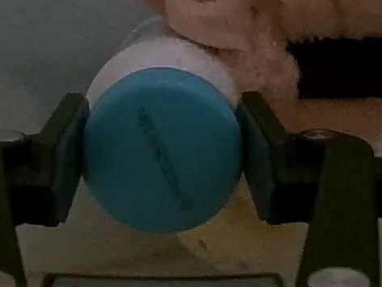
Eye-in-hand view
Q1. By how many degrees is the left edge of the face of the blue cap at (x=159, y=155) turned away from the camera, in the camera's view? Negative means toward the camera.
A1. 3

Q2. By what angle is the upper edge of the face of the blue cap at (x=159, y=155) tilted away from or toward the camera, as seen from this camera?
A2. Toward by 17°

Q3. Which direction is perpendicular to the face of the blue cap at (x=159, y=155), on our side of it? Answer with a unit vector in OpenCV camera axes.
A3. x=0.00, y=0.28, z=-0.96

